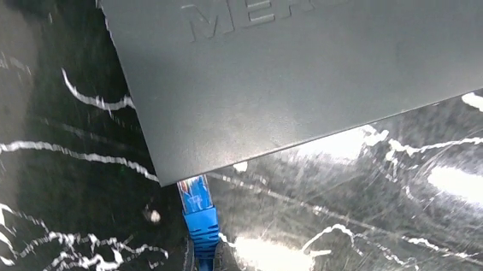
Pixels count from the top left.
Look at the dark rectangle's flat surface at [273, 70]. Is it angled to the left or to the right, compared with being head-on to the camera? To the right
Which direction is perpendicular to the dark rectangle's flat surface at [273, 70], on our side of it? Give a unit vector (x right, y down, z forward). [0.16, -0.05, -0.99]
